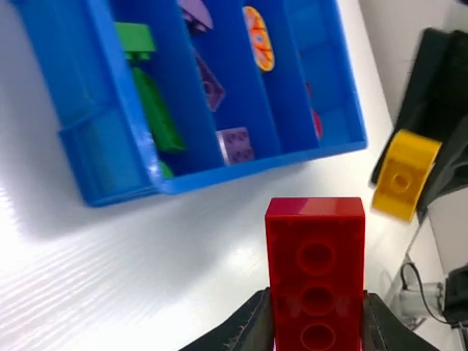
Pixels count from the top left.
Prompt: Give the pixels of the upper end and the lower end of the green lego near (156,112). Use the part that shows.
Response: (138,66) and (173,154)

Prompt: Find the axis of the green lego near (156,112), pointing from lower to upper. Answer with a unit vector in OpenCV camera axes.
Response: [-0.34, -0.93, 0.14]

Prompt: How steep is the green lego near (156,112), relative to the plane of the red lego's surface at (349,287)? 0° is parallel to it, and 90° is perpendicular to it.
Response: 18 deg

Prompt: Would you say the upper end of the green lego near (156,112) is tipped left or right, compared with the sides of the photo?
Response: left

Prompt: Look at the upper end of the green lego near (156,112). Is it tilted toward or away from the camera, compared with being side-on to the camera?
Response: away from the camera

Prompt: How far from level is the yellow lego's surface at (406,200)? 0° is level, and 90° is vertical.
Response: 88 deg

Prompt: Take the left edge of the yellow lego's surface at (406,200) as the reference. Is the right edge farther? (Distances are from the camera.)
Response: no

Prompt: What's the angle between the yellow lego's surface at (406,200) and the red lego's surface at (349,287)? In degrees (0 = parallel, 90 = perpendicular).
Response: 28 deg

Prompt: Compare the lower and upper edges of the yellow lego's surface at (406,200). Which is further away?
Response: the lower edge

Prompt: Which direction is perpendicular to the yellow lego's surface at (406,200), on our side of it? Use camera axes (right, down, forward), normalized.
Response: [-0.62, 0.29, -0.73]

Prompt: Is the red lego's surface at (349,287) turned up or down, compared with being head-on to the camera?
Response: down

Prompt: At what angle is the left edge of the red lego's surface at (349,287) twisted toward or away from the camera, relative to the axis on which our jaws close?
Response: toward the camera by 1 deg

